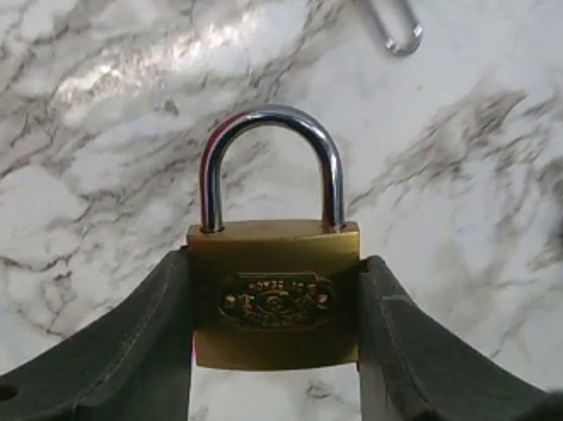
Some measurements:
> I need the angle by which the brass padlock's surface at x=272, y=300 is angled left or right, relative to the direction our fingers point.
1 degree right
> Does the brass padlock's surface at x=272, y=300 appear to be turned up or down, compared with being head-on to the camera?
down
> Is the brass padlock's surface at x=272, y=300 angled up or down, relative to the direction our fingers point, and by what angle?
35 degrees up
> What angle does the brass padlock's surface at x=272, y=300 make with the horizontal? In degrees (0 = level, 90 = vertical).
30 degrees
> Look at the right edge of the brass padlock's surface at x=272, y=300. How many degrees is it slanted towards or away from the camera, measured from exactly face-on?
2 degrees towards the camera
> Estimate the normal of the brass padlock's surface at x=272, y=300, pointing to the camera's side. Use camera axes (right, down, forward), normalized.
(-0.02, 0.30, -0.95)
